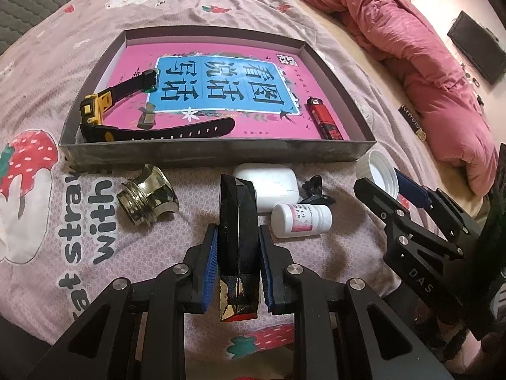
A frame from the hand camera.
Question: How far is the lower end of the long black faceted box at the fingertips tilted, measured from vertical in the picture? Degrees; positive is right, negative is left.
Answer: 3

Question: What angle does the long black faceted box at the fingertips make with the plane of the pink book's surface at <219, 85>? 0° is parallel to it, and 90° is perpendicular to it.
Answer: 8°

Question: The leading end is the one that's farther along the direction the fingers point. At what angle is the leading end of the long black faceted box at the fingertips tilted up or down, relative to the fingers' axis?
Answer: Up by 55°

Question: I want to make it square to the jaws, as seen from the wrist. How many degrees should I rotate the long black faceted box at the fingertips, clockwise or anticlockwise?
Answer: Turn it clockwise by 3°

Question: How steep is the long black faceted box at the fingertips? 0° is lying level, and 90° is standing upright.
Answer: 7°

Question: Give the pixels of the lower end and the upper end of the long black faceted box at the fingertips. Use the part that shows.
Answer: <242, 321> and <236, 173>

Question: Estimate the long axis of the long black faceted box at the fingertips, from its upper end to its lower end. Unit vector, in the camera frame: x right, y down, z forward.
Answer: (0.06, 0.96, -0.27)

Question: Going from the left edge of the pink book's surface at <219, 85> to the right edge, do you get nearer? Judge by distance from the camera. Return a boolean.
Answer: False

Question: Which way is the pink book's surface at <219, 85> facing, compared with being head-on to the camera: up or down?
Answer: Up

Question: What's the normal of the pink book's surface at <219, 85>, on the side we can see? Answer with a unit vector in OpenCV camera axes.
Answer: (0.27, -0.40, -0.88)

